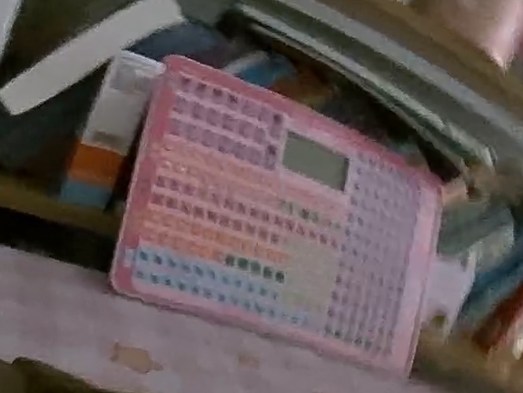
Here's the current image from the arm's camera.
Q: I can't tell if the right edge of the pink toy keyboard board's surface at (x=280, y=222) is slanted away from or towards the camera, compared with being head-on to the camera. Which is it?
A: away
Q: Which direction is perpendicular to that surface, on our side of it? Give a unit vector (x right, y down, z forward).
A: x=0.51, y=-0.16, z=-0.85
